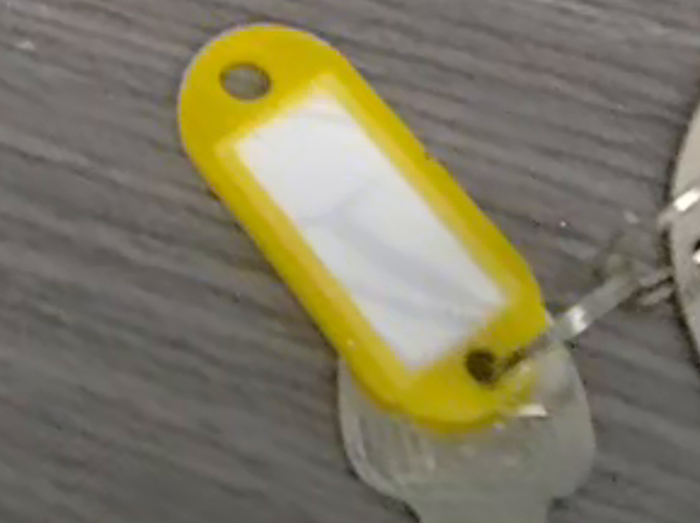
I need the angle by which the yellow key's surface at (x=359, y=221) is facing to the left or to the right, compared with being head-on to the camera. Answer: 7° right
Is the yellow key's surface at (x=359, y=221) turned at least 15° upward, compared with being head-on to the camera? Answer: Yes
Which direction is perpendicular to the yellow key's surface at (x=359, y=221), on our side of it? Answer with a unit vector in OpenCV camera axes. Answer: [0.11, -0.50, -0.86]
